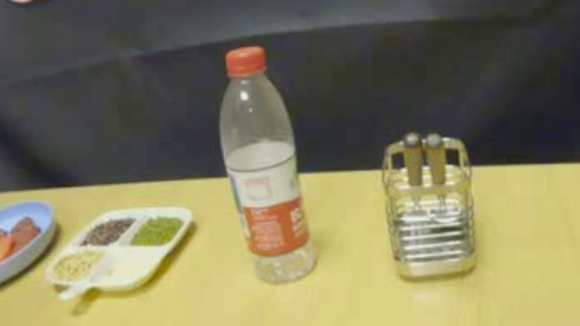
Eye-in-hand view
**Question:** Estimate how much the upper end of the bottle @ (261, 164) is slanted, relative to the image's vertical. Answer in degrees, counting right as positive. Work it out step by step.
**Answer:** Ends: upper (244, 47); lower (290, 281)
Result: -11

